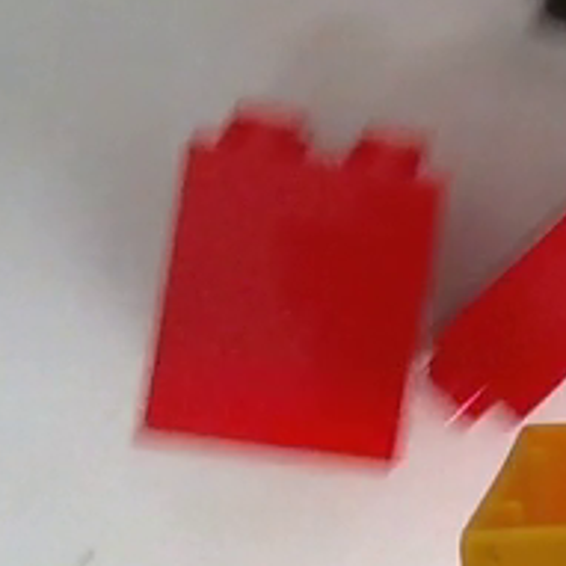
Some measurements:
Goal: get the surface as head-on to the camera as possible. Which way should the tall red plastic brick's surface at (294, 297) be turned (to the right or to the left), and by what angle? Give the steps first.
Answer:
Normal (right, down, forward): [-0.10, 0.01, -0.99]
Result: turn it 5 degrees right
